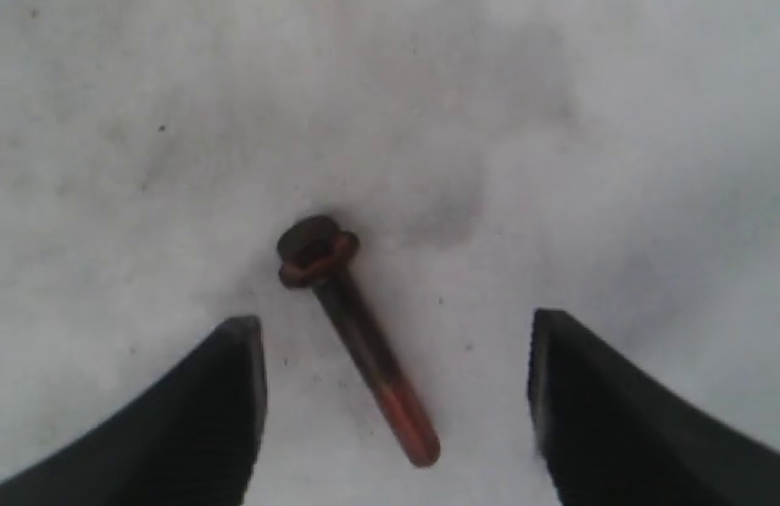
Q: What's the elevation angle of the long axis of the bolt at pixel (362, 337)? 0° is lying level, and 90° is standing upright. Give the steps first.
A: Ends: upper (296, 222); lower (433, 464)
Axis, lower to upper (right, down, forward): x=-0.40, y=-0.79, z=-0.46
Up: x=0.31, y=0.26, z=-0.91
Result: 5°
